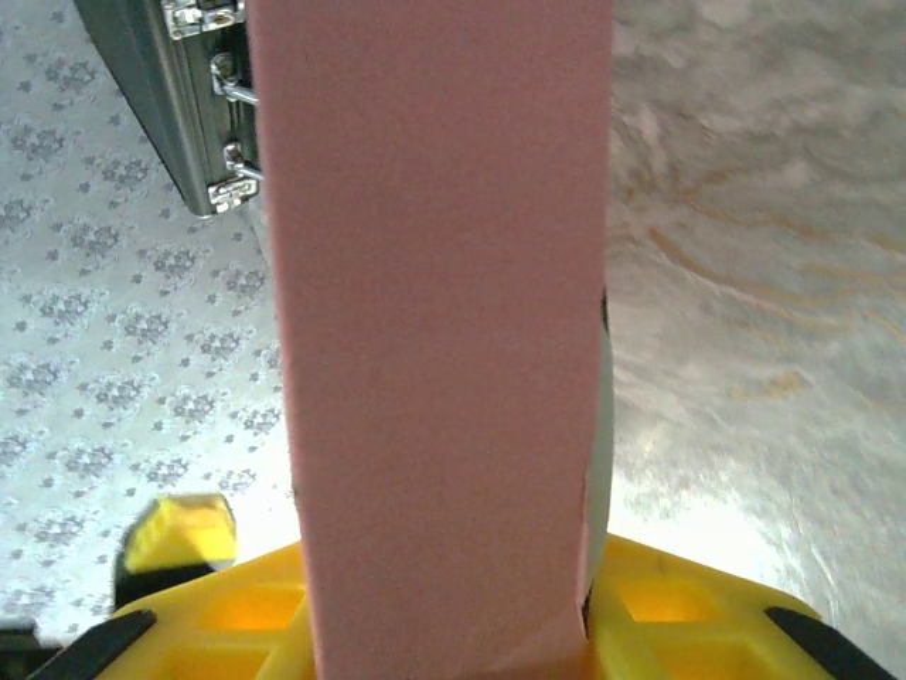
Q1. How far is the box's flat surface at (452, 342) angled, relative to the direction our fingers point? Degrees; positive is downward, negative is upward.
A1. -14

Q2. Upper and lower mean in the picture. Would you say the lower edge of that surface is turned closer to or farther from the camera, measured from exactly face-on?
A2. Farther

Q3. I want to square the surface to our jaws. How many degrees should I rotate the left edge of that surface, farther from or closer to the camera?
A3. Turn it 6° farther from the camera

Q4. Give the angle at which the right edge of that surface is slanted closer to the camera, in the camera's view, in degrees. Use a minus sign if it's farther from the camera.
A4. -6

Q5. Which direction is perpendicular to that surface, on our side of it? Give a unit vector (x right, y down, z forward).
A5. x=0.10, y=0.20, z=-0.98

